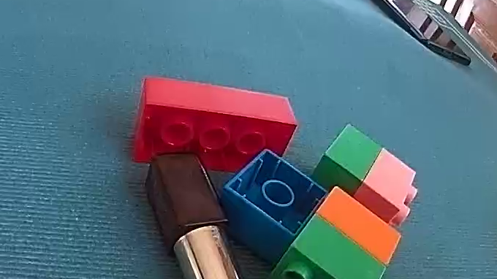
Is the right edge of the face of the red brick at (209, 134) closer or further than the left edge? further
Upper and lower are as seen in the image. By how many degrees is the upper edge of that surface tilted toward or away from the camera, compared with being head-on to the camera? 36 degrees toward the camera
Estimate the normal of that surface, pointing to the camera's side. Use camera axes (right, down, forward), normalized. [0.19, 0.60, -0.78]
